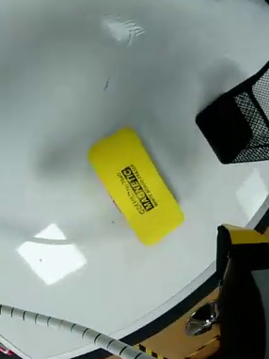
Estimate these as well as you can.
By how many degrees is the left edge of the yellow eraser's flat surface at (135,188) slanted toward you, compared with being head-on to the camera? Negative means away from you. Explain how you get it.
Normal (right, down, forward): x=0.22, y=0.01, z=-0.98
Result: 13
